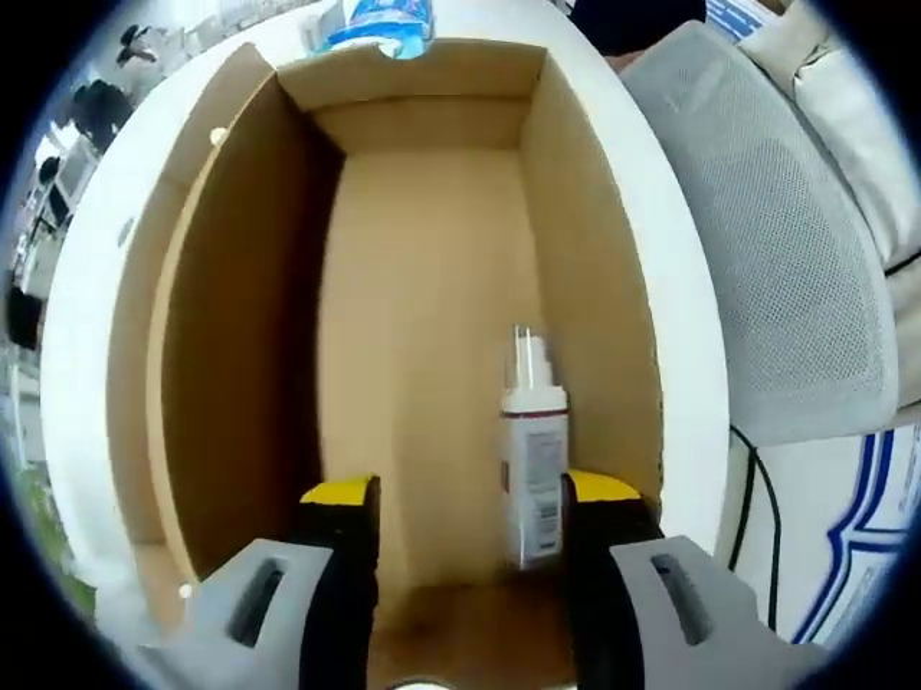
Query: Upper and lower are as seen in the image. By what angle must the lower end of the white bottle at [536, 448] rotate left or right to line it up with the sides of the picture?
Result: turn it left by 1°
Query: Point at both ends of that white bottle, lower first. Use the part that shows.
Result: [534, 568] and [531, 325]
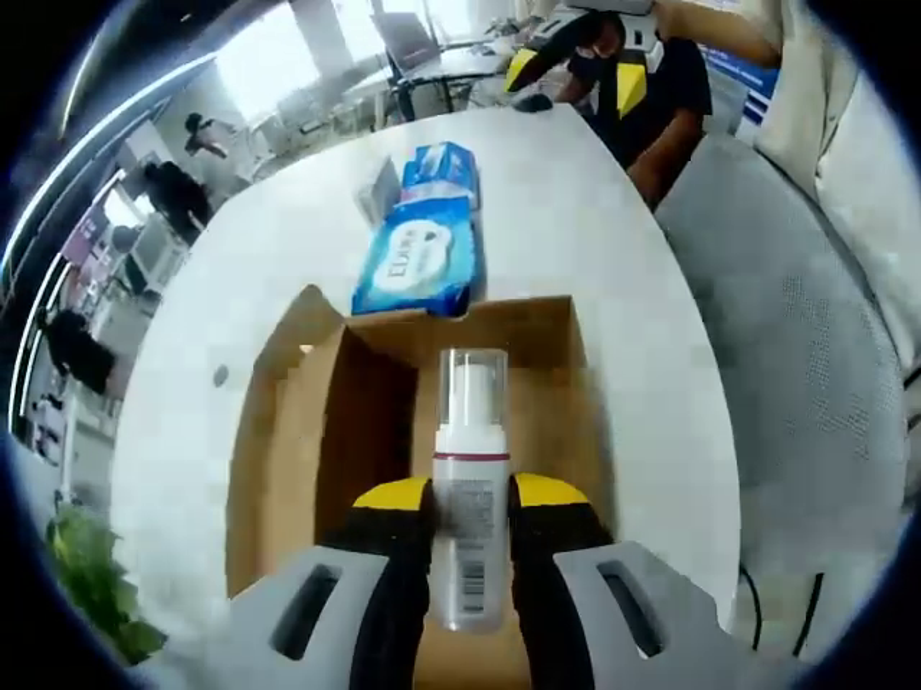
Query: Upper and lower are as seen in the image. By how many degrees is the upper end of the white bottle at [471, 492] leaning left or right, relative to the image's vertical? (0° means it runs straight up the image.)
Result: right by 1°
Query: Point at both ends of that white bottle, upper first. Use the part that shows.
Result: [473, 349] and [469, 631]
